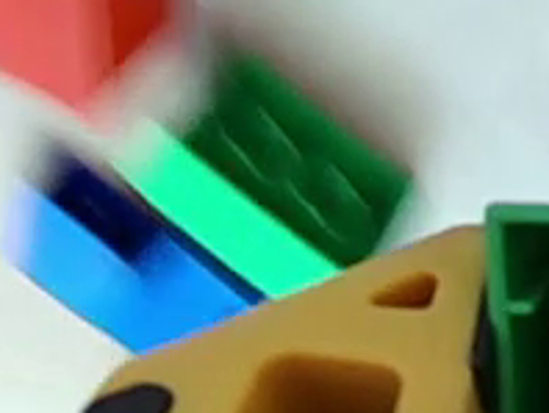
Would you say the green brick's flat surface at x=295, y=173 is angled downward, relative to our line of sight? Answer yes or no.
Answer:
No
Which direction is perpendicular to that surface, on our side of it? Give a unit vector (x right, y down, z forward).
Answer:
x=0.43, y=-0.51, z=-0.75
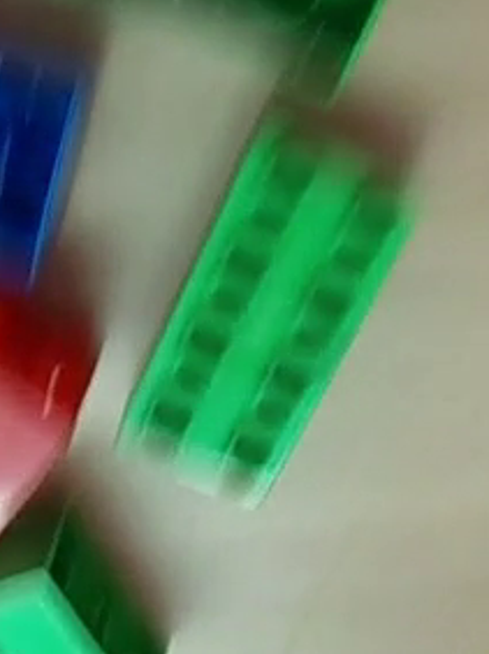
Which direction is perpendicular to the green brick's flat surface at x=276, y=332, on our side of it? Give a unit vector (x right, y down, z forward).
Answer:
x=-0.07, y=0.32, z=-0.94
